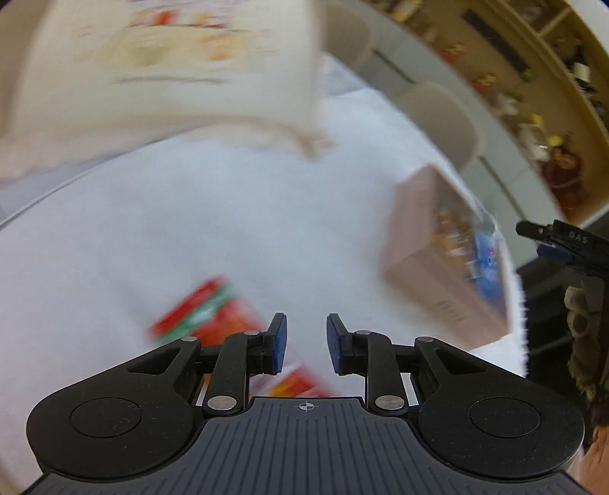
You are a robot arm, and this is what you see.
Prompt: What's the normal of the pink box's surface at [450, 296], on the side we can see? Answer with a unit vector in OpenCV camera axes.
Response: (-0.34, 0.63, -0.70)

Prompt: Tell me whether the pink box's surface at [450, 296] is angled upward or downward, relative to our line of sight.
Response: Down.

